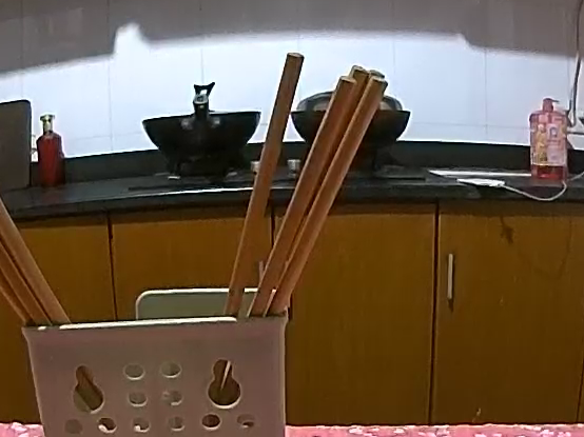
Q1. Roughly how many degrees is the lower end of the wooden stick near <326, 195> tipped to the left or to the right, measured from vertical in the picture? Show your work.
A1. Ends: lower <274, 316>; upper <380, 75>
Result: to the left by 24 deg

